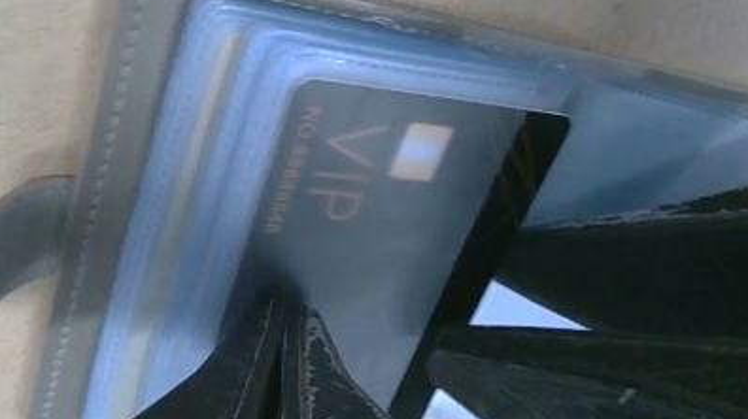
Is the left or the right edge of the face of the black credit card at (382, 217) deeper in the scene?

Right

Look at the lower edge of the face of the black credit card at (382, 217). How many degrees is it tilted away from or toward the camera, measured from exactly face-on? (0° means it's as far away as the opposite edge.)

Away by 34°

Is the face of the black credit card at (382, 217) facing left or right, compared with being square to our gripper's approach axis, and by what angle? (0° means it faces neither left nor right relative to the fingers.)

Right by 14°

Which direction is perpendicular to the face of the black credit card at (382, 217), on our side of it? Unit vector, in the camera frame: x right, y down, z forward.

[0.28, 0.53, -0.80]

